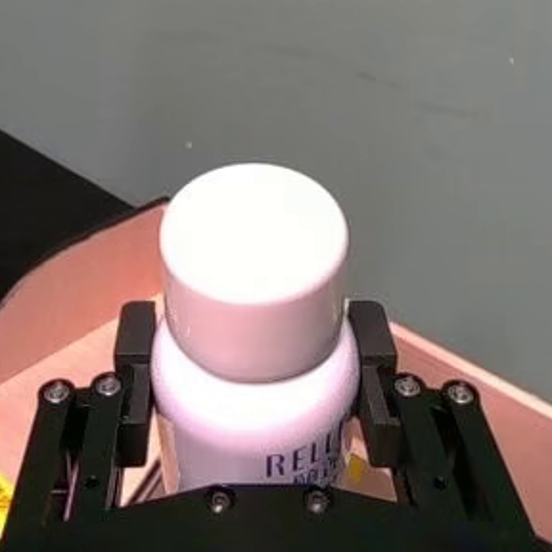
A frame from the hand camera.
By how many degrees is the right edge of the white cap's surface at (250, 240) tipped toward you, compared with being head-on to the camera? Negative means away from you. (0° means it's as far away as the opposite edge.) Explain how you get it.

Normal (right, down, forward): (-0.01, -0.69, -0.73)
Result: 2

